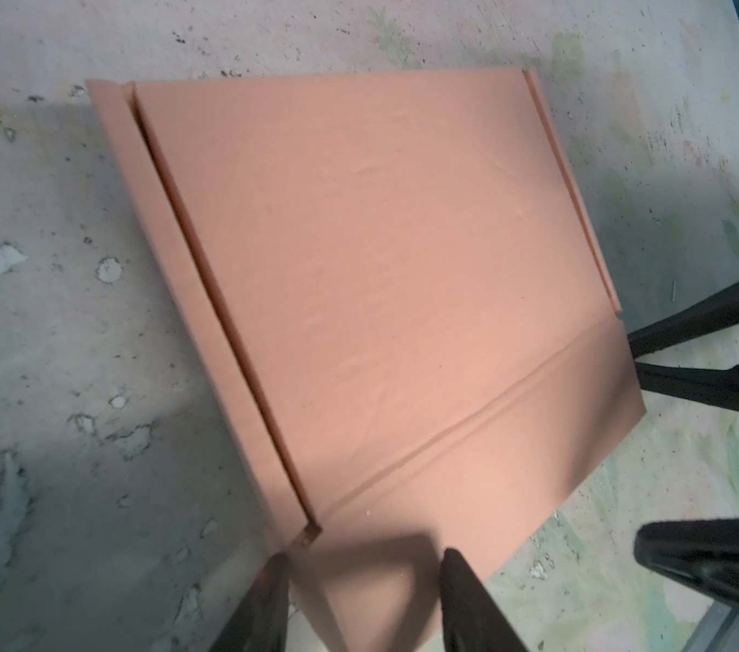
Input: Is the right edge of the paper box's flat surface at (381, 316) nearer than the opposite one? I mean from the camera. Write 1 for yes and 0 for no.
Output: 0
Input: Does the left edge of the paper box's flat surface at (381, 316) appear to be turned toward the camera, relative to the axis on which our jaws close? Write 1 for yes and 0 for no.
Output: 1
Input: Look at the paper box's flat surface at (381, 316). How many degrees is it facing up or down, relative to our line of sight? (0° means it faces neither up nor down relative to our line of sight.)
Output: 17° up.
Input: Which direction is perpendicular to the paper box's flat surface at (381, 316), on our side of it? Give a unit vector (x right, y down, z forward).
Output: [0.47, -0.24, -0.85]
